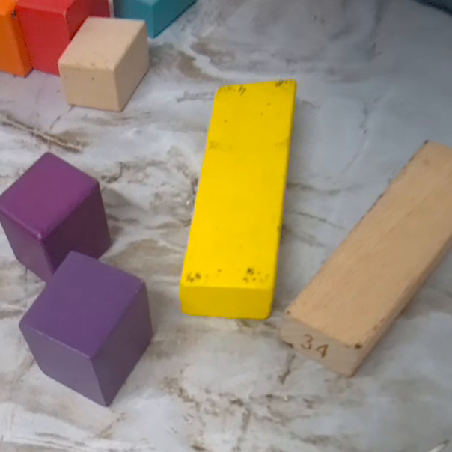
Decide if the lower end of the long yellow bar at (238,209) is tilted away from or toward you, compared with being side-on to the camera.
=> Toward
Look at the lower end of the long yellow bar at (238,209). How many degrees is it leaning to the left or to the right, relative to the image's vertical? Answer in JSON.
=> {"direction": "left", "degrees": 6}
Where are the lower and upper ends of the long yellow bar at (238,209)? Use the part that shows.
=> (227,317) and (250,82)
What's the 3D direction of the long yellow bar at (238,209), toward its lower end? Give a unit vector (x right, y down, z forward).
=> [-0.04, 0.72, -0.70]
